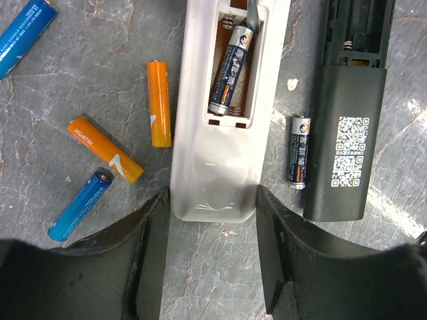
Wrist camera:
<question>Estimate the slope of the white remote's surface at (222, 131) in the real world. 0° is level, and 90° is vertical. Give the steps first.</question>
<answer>Normal (right, down, forward): (0.12, 0.26, -0.96)
Up: (0.14, 0.22, -0.97)
Result: 3 degrees</answer>
